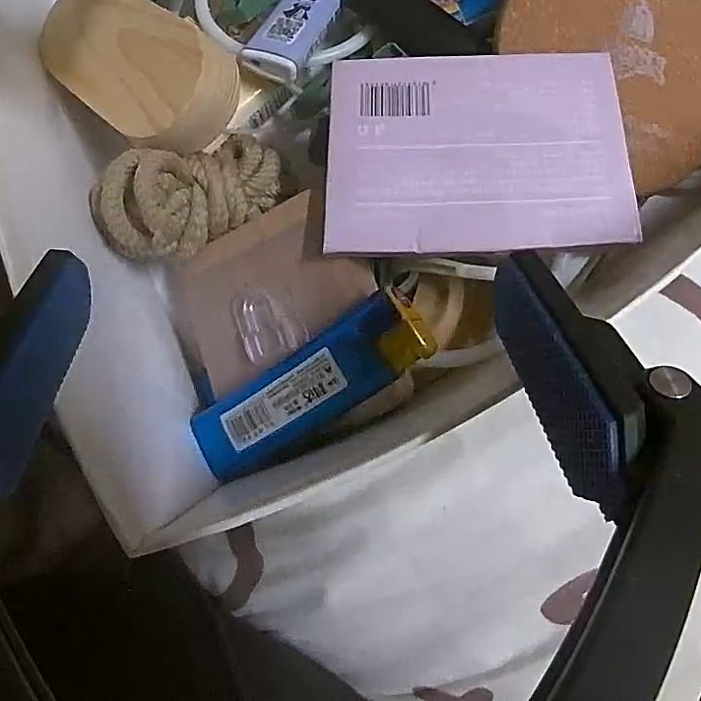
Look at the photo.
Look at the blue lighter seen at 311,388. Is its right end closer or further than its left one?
closer
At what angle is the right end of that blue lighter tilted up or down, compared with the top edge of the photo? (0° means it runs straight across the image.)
36° up
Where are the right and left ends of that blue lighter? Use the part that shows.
414,309 and 204,460
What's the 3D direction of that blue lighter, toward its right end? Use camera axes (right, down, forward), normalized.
[0.73, -0.58, -0.37]
